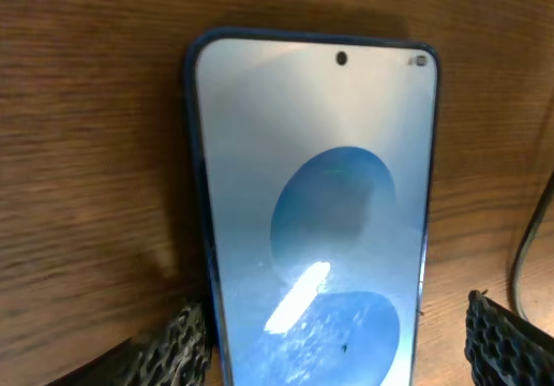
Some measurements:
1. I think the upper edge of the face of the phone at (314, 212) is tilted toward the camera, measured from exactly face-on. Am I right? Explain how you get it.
Normal (right, down, forward): x=0.35, y=0.25, z=-0.90
Result: Yes.
